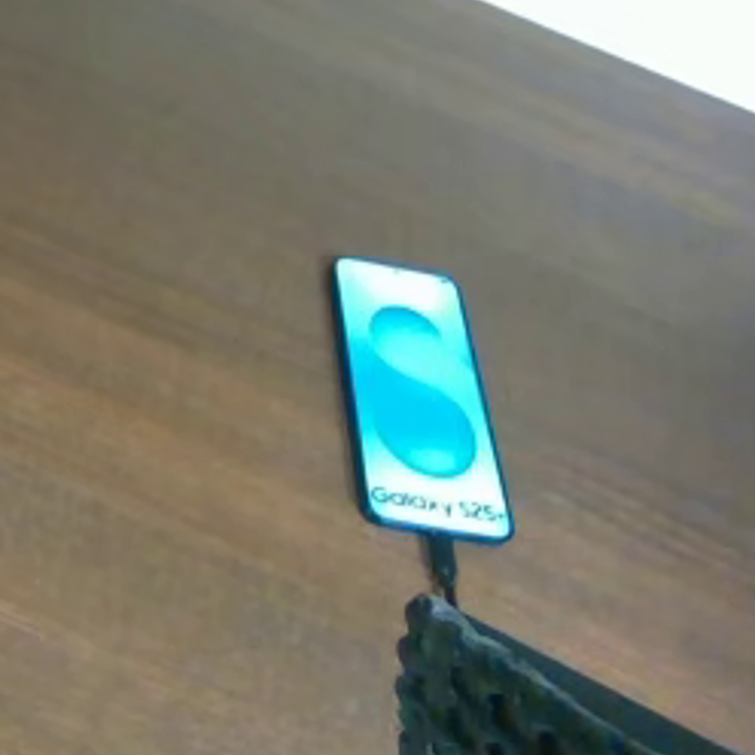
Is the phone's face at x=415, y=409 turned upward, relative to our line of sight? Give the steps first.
Normal (right, down, forward): [0.50, -0.49, -0.72]
Result: yes
